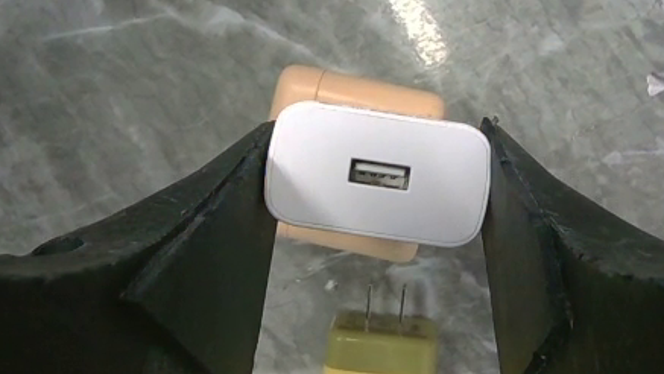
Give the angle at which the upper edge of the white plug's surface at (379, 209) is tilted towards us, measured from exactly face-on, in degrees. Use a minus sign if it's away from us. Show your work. Normal (right, down, forward): x=-0.08, y=0.08, z=-0.99
Result: 7
